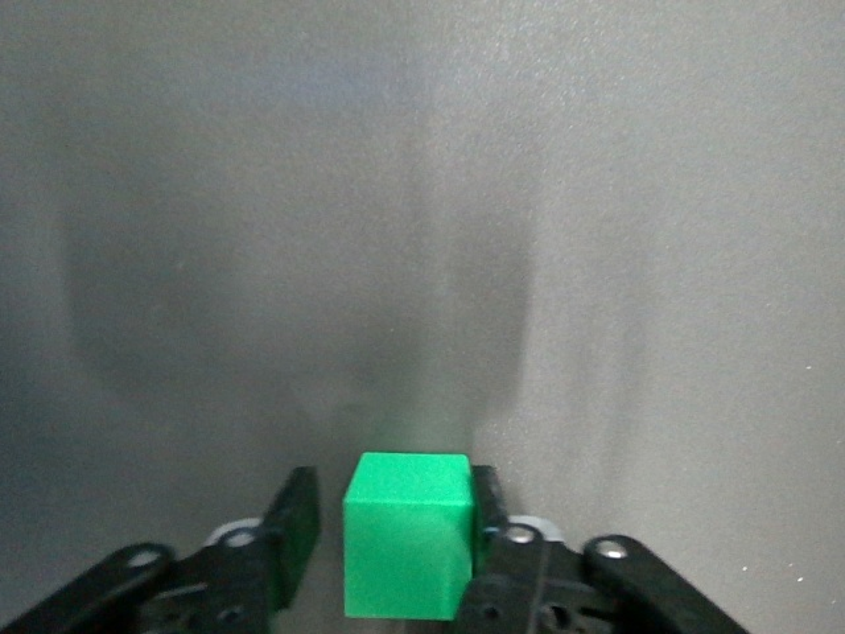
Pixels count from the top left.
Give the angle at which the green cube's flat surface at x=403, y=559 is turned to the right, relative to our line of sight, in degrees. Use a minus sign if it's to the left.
-3
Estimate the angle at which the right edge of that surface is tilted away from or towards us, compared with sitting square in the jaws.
0°
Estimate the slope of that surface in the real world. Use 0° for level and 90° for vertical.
7°
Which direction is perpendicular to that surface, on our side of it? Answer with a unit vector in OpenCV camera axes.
(-0.01, 0.05, -1.00)
